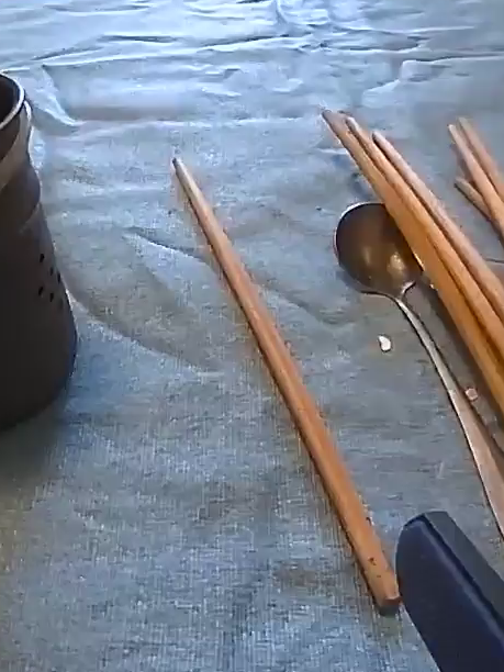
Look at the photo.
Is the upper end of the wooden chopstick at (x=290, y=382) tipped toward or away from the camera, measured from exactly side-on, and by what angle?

away by 43°

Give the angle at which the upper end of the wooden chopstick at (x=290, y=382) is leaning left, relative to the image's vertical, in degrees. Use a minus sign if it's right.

26

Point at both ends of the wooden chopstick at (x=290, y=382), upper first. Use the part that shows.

(x=174, y=159) and (x=394, y=609)

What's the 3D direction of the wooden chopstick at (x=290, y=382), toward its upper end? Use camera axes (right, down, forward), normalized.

[-0.33, -0.67, 0.66]

